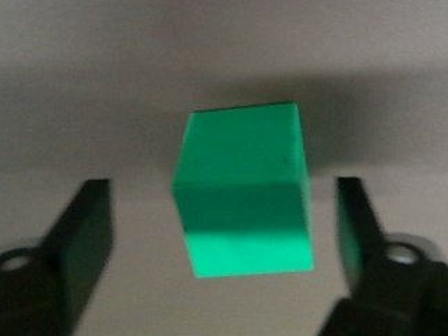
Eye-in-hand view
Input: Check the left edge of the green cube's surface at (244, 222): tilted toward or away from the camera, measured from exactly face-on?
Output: away from the camera
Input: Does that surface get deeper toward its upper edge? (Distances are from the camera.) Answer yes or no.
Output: no
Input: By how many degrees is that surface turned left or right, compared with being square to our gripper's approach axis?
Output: left by 6 degrees
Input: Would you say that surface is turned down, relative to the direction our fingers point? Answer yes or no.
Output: yes
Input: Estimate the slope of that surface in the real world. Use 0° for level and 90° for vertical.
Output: 2 degrees
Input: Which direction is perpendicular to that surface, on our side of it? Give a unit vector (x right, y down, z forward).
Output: (-0.13, 0.62, -0.77)
